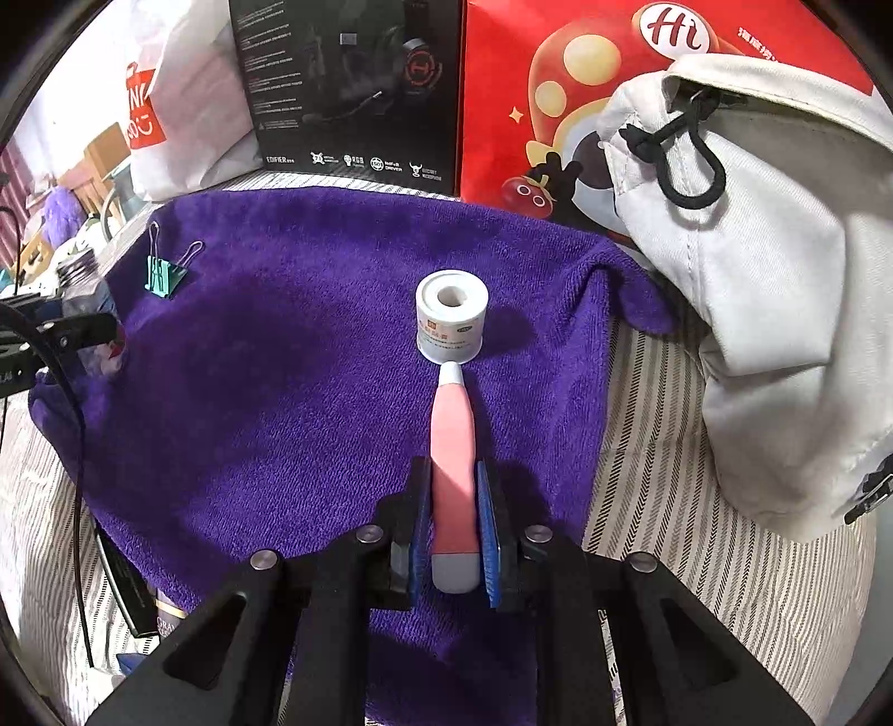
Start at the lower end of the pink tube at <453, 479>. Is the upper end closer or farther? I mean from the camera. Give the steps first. Ends: upper <449, 363>; lower <458, 593>
Axis, lower to upper (right, down, forward): x=-0.02, y=-0.84, z=0.55
Result: farther
